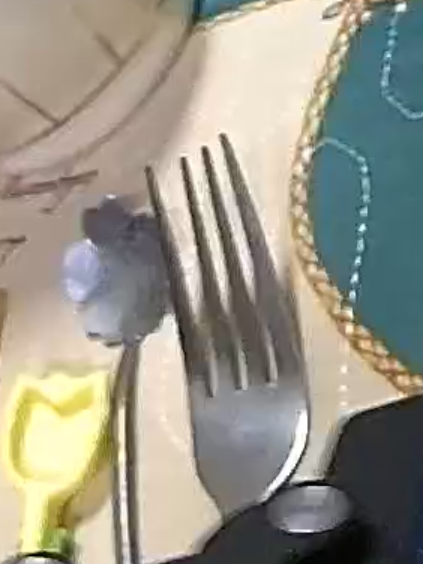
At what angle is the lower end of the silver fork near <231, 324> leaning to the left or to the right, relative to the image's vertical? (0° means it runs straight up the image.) 11 degrees right
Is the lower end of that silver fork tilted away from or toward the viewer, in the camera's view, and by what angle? 39 degrees toward
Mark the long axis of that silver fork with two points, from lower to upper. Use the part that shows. <273, 506> and <200, 140>
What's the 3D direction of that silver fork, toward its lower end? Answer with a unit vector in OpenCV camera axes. [0.12, 0.76, -0.64]
